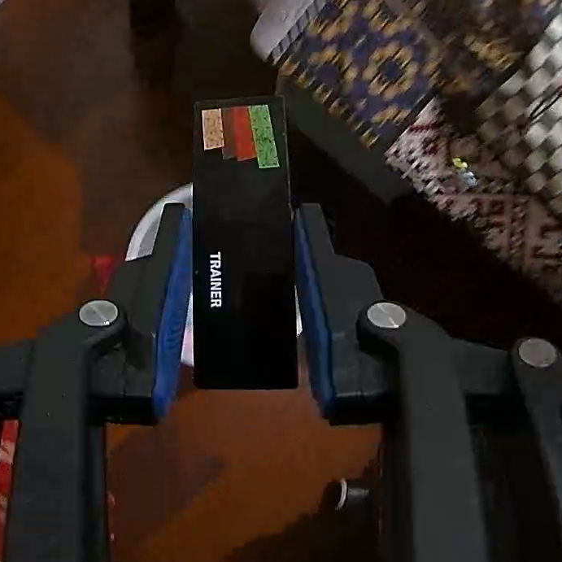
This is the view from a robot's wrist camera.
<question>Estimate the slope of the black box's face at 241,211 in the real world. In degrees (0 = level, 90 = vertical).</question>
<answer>15 degrees</answer>
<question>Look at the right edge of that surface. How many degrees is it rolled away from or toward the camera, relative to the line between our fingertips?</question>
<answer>toward by 7 degrees</answer>
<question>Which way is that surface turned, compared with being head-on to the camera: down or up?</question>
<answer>up</answer>
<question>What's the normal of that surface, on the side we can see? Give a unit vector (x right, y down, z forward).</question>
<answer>[-0.04, -0.09, -1.00]</answer>
